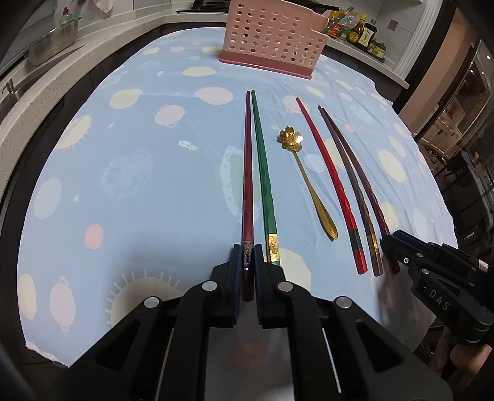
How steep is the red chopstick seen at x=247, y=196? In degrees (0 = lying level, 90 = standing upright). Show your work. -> Ends: upper x=248, y=91; lower x=247, y=301
Axis, lower to upper (right, down, forward): x=0.00, y=-0.87, z=0.50
Up: x=0.18, y=-0.47, z=-0.86
Result: 1°
